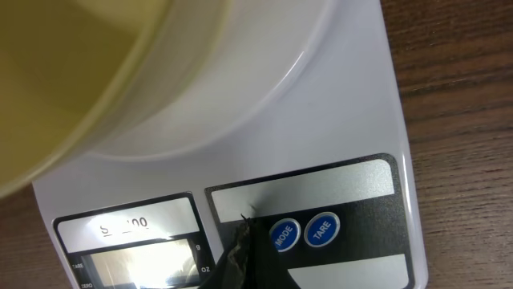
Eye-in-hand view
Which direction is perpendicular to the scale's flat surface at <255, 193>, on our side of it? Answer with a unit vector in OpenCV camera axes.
(-0.15, 0.20, -0.97)

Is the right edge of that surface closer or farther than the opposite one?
Closer

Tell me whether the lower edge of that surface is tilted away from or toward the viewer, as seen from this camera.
Away from the viewer

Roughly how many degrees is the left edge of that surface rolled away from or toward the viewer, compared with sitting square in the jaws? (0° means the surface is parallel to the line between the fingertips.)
Away from the viewer by 8°

